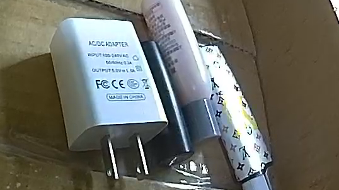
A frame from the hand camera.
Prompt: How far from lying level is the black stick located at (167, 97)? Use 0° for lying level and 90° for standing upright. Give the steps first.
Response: Ends: upper (148, 40); lower (184, 154)
Axis, lower to upper (right, down, forward): (-0.31, -0.90, 0.30)
Up: (0.53, -0.47, -0.70)
Result: 2°

